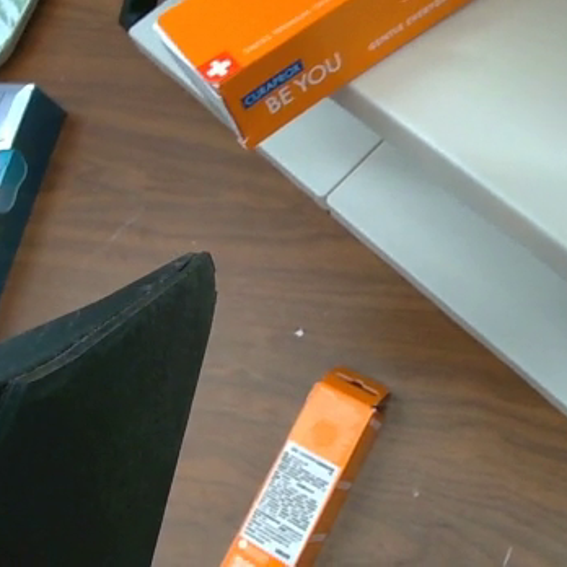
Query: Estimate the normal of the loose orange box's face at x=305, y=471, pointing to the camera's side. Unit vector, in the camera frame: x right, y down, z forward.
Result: [-0.25, -0.29, -0.93]
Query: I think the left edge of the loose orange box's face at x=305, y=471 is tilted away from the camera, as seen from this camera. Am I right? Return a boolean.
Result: true
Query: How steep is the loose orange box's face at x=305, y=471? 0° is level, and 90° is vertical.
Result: 1°
